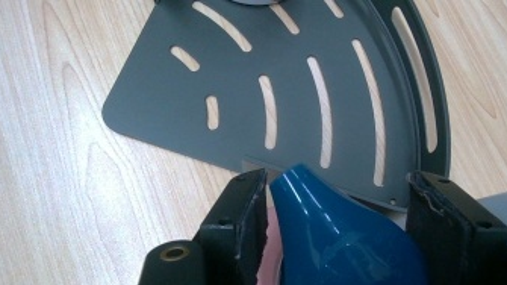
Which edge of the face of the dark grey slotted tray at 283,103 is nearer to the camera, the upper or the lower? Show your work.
Normal (right, down, forward): x=0.01, y=-0.32, z=-0.95
Result: the lower edge
